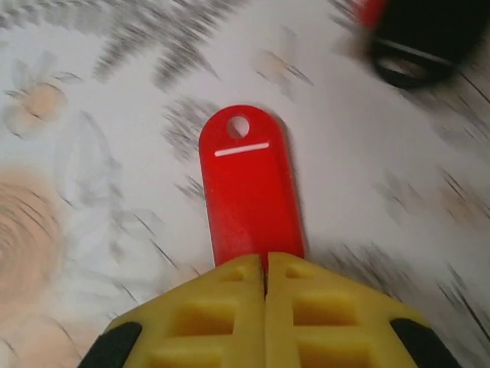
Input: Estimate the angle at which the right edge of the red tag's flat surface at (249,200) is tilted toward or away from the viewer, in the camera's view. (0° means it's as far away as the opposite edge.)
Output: Toward by 3°.
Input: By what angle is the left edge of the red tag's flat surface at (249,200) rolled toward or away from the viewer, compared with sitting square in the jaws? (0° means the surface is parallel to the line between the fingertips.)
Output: Away by 1°.
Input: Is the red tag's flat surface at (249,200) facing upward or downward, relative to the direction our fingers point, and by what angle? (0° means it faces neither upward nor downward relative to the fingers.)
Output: Up by 40°.
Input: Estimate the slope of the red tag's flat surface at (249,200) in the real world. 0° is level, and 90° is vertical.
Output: 4°.
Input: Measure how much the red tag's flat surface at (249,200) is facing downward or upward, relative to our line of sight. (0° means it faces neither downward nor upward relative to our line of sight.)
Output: Up by 4°.
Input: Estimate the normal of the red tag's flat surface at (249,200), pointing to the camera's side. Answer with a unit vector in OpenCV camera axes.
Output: [-0.06, -0.12, -0.99]
